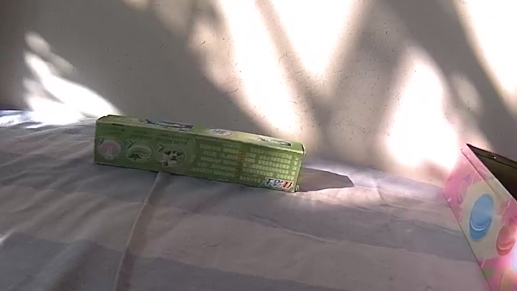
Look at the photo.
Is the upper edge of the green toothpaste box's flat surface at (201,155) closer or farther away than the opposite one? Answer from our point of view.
closer

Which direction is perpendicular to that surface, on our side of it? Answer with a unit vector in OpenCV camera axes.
[-0.01, 0.20, -0.98]

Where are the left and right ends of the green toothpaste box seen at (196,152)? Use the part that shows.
(94,136) and (300,171)

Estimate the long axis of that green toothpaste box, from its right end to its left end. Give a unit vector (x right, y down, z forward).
[-0.98, -0.21, -0.03]

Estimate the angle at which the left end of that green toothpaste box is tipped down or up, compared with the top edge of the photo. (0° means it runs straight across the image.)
10° up

